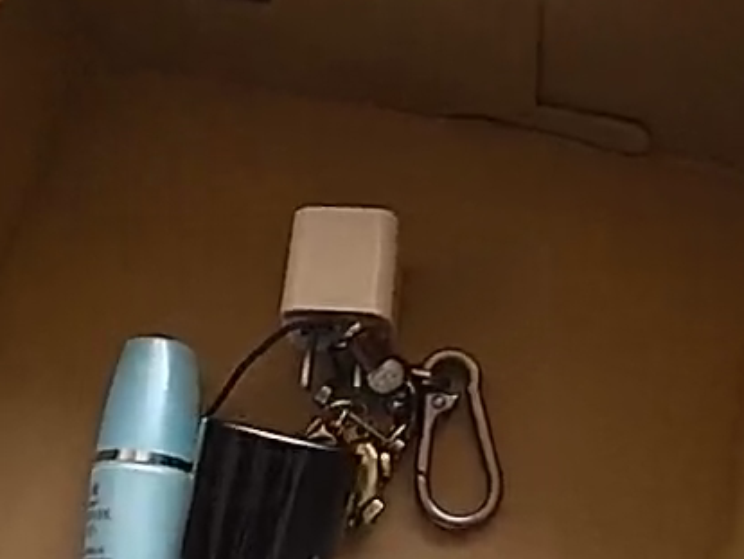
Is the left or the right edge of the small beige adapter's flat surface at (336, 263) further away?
the left edge

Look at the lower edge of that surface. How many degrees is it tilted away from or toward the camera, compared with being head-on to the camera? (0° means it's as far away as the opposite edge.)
toward the camera by 26 degrees

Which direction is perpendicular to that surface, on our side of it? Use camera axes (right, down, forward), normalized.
x=-0.14, y=-0.42, z=-0.90

